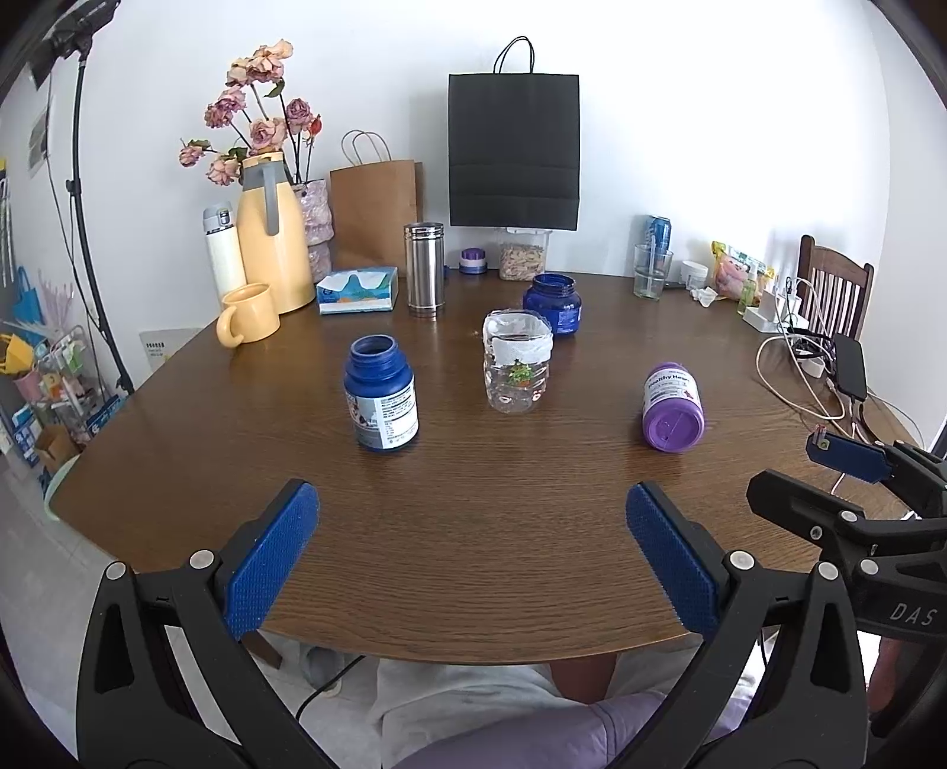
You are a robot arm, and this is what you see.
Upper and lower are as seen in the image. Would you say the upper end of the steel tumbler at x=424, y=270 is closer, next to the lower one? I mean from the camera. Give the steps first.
Ends: upper x=424, y=222; lower x=425, y=317
Axis, lower to upper (right, down, forward): [0.03, -0.84, -0.55]
Result: yes
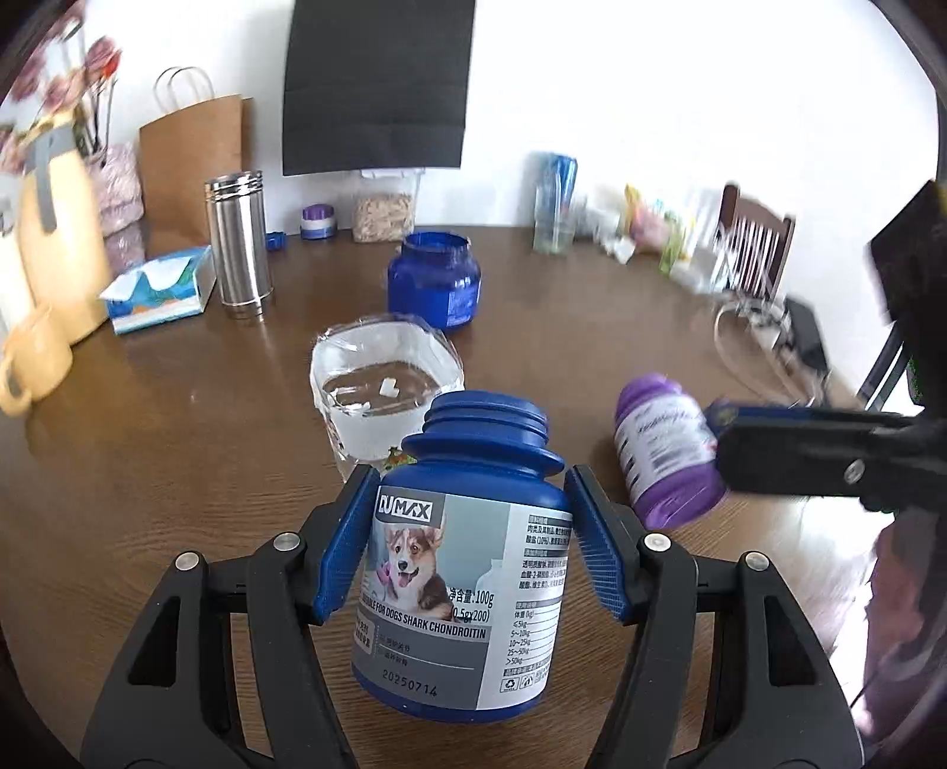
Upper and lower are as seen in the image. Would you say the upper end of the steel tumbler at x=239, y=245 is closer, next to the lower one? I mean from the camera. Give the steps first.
Ends: upper x=233, y=173; lower x=251, y=316
Axis, lower to upper (right, down, forward): [0.12, -0.78, -0.62]
Result: yes
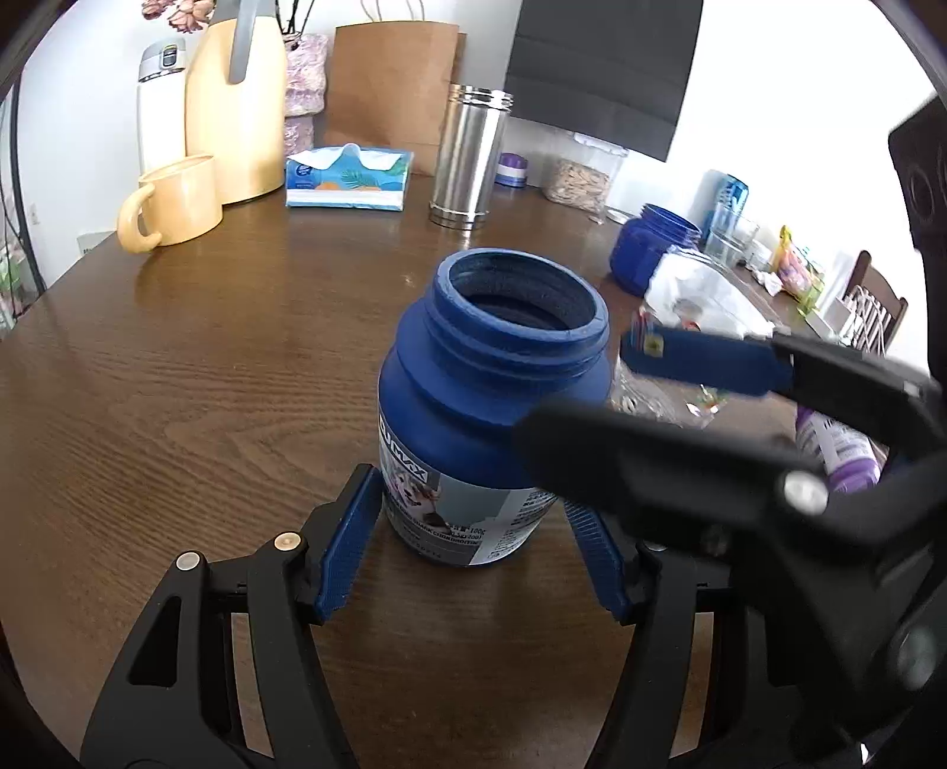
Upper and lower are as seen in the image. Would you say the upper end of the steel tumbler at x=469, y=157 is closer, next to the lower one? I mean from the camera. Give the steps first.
Ends: upper x=483, y=87; lower x=456, y=228
Axis, lower to upper (right, down, forward): [0.18, -0.70, -0.69]
Result: yes
